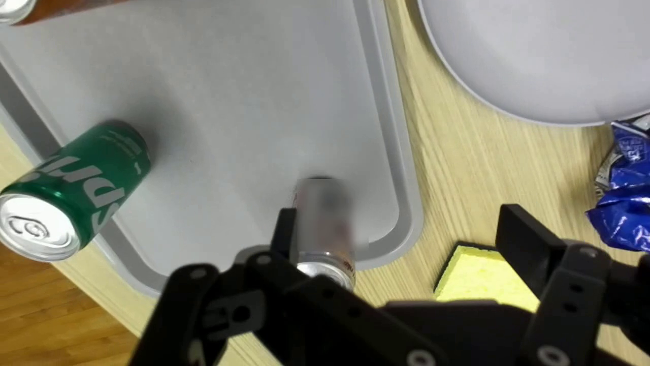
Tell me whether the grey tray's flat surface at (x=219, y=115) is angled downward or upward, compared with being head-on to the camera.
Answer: Down
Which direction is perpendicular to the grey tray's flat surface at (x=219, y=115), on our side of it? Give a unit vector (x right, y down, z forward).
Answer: [-0.03, 0.52, -0.85]
